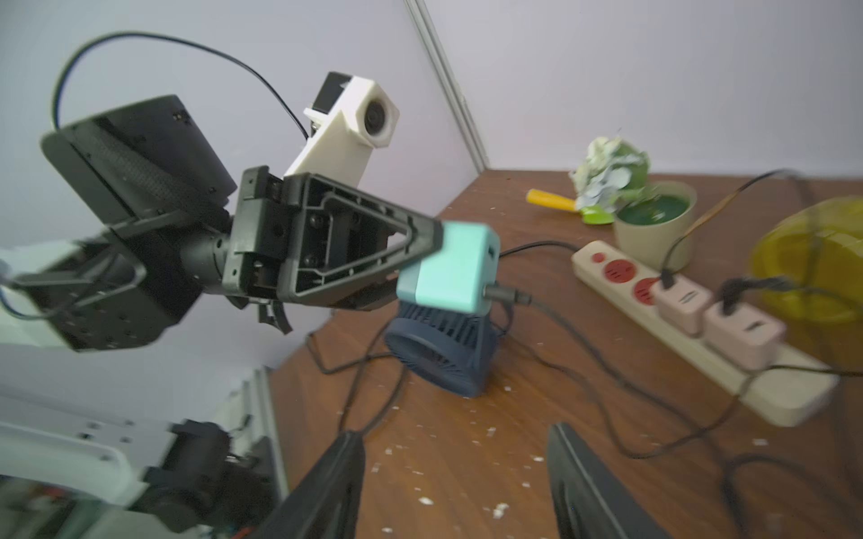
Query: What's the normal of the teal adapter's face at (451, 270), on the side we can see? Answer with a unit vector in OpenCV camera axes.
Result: (-0.41, -0.21, -0.89)
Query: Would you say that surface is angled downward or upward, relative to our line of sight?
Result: upward
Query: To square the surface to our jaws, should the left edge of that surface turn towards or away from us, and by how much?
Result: turn it 22° towards us
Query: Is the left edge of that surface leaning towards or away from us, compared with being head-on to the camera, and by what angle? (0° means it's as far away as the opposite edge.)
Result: 21° away from us
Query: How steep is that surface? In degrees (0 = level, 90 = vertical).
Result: 37°
